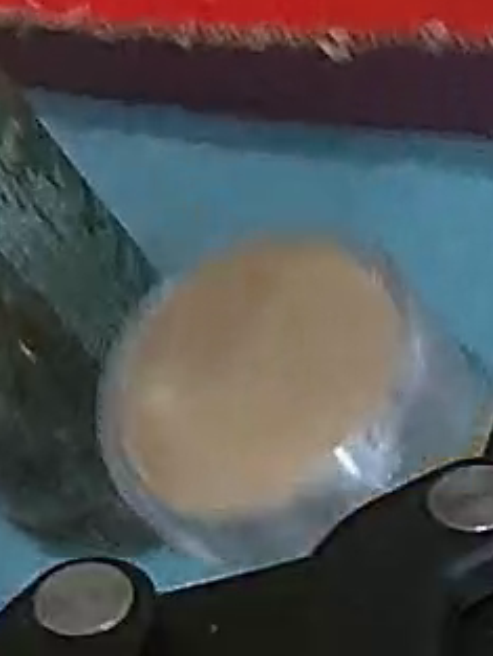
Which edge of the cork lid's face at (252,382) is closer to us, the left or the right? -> Right
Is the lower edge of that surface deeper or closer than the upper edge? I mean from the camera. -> Closer
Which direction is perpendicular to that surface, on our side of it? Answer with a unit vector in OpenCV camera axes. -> [-0.51, -0.52, -0.68]
